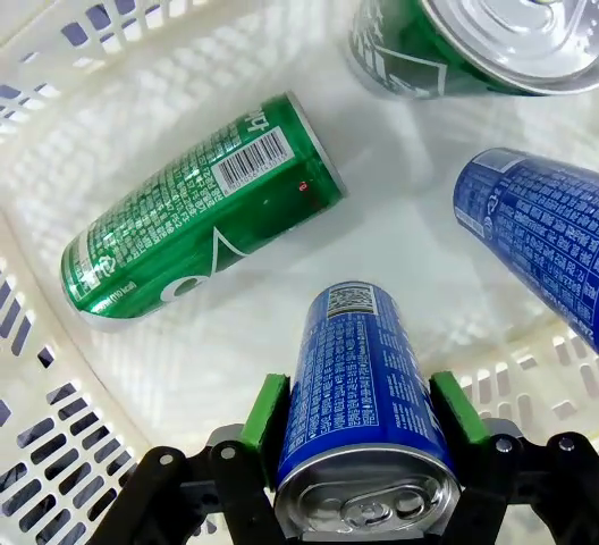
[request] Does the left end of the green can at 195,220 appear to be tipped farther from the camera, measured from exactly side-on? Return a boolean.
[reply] true
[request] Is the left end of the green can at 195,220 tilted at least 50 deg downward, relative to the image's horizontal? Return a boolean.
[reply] false
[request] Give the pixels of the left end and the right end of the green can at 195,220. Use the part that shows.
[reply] 75,308 and 322,142
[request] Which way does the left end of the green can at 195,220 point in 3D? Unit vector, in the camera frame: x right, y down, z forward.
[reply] [-0.85, 0.48, 0.22]
